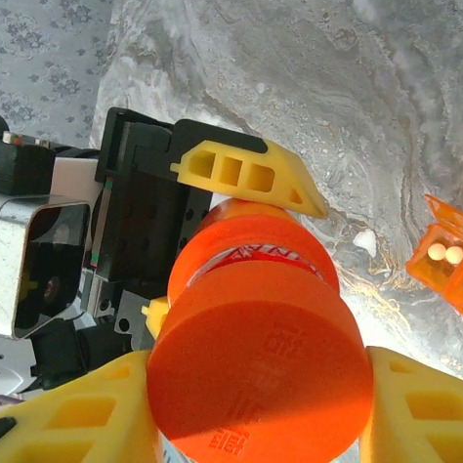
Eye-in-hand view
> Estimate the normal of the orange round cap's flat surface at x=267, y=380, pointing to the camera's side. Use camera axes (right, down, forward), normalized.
[-0.04, 0.29, -0.96]
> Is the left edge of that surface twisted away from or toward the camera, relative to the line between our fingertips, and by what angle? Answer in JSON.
{"direction": "toward", "degrees": 1}
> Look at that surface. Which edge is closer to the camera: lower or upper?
the upper edge
